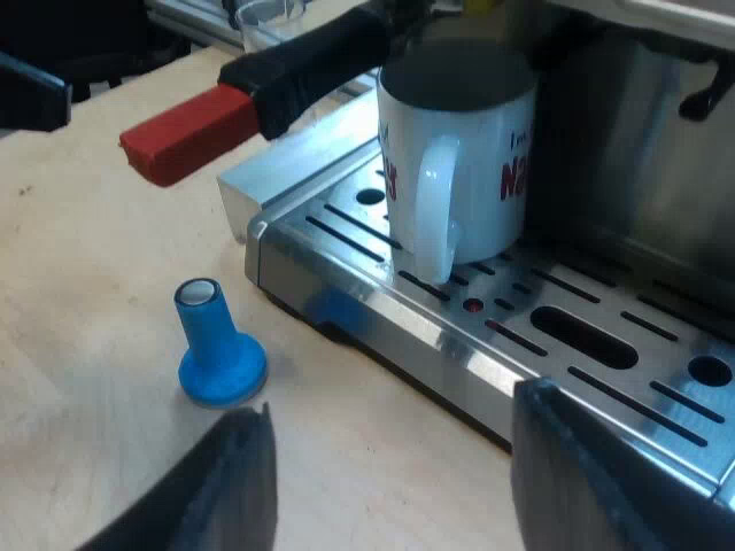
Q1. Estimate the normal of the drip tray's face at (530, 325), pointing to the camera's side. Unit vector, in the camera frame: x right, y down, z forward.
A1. [-0.10, -0.74, -0.67]

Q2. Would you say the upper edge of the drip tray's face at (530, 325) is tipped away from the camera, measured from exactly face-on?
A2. yes

